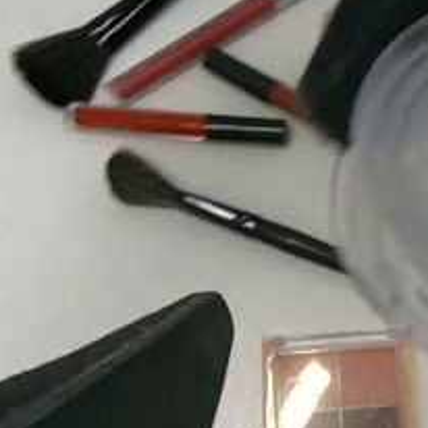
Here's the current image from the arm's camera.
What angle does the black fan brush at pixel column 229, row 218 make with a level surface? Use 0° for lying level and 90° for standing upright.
2°
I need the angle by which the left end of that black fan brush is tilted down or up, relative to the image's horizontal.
20° up
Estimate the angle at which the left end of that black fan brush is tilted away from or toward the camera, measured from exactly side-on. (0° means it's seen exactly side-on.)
14° away from the camera
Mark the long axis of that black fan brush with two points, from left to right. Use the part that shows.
column 104, row 171 and column 345, row 260
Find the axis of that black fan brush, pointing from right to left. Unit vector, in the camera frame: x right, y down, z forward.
x=-0.90, y=-0.35, z=0.25
